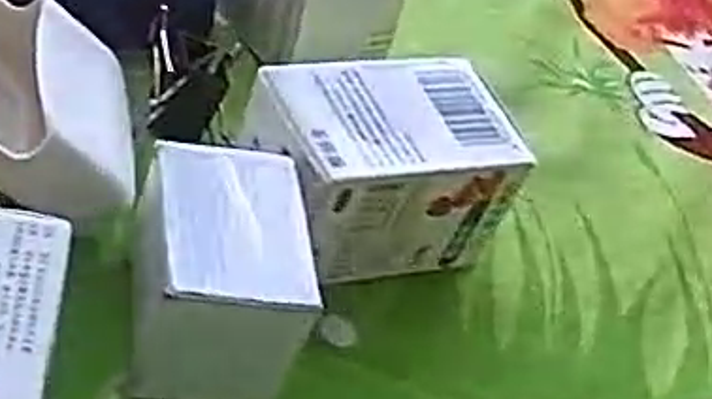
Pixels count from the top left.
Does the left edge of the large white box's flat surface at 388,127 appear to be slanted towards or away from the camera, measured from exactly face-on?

Towards the camera.

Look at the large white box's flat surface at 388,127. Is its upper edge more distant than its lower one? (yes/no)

Yes.

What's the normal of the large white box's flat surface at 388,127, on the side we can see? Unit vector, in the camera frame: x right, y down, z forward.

[0.34, -0.67, -0.66]

